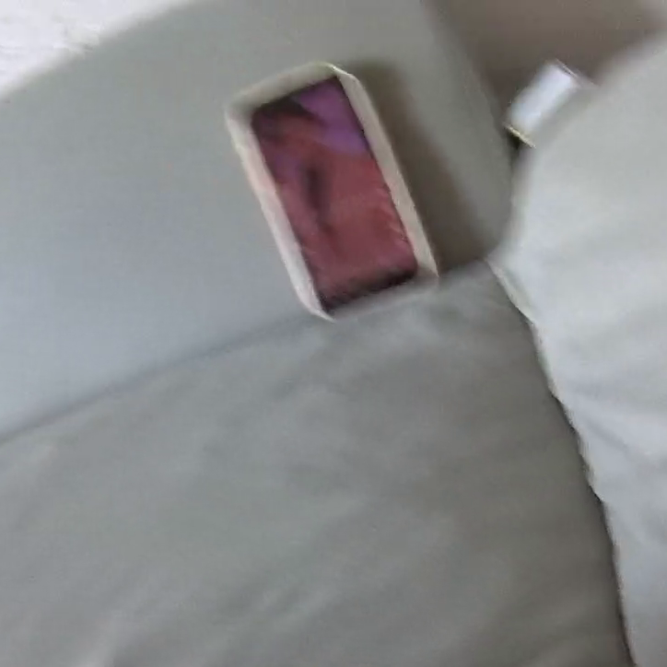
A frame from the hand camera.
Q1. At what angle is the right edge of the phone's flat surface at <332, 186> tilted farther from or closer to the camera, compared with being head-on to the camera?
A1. closer to the camera by 11°

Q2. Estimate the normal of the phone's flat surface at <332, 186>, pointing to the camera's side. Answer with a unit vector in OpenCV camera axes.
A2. (-0.19, 0.07, -0.98)

